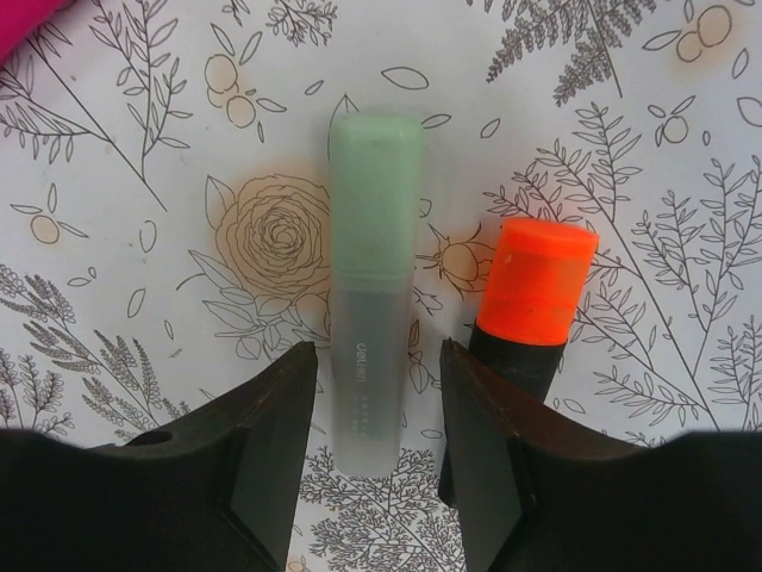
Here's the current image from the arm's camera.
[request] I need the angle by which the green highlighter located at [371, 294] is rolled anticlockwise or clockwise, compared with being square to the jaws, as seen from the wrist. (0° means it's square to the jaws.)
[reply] clockwise by 1 deg
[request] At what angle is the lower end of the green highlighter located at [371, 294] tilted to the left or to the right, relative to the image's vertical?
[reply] to the left by 1 deg
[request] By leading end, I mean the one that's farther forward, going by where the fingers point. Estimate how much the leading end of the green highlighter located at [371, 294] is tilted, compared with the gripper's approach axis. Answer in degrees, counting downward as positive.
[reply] -67
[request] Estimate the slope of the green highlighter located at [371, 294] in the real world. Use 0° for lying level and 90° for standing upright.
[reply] 4 deg
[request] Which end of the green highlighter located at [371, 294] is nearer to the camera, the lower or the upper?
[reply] the upper end
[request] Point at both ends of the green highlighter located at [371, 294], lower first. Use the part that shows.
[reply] [369, 477] and [373, 113]
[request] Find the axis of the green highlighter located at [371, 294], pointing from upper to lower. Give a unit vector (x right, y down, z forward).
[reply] x=-0.02, y=0.90, z=0.44
